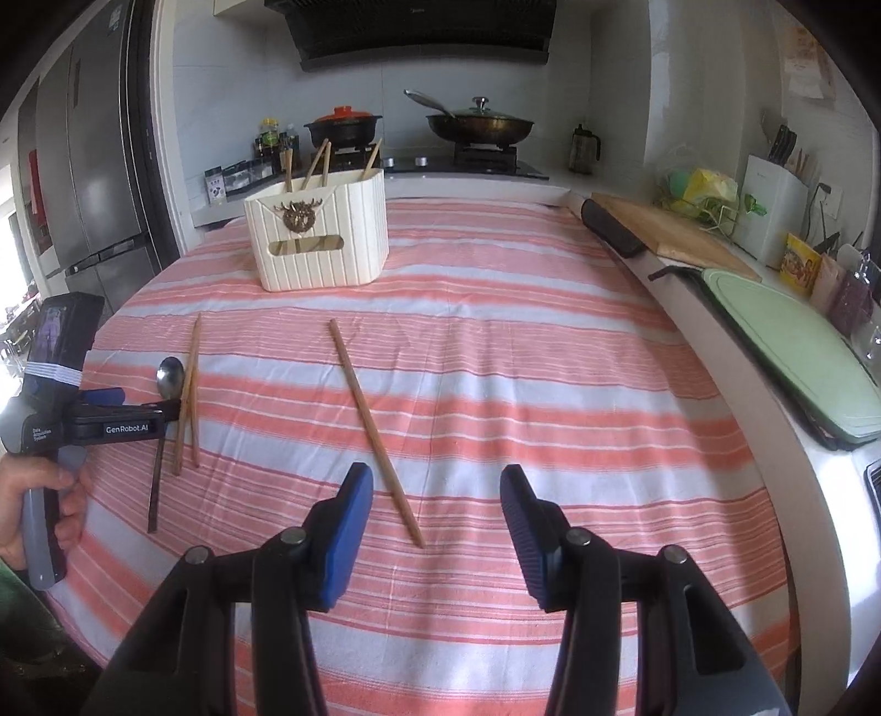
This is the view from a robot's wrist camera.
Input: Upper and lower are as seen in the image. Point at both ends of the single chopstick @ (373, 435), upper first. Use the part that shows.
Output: (331, 319) and (422, 548)
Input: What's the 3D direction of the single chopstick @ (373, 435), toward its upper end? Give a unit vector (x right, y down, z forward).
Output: [-0.42, -0.59, 0.69]
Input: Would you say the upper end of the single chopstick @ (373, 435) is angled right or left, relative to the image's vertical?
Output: Left
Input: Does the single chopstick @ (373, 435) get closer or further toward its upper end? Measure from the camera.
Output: Further
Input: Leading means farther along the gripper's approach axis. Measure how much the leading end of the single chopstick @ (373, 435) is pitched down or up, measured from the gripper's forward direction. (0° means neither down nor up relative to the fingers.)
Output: Up by 29 degrees
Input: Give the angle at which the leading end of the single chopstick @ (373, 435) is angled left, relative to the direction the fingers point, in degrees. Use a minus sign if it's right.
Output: 27
